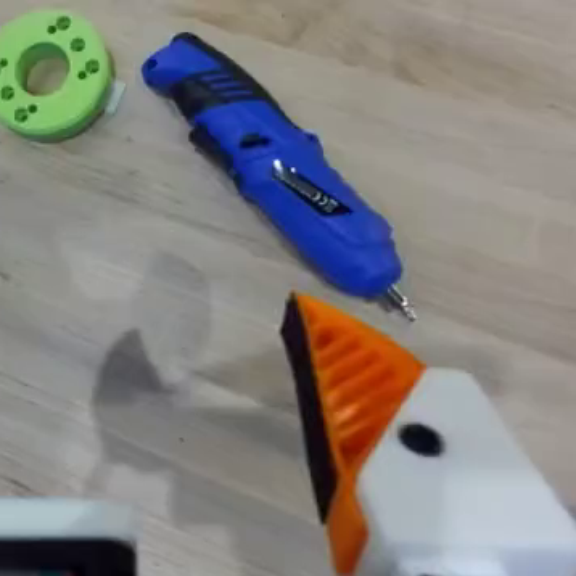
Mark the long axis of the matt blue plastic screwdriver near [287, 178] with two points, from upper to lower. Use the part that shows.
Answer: [162, 43] and [415, 318]
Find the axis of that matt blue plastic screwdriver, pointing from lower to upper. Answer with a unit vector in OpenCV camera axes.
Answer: x=-0.64, y=-0.77, z=0.05
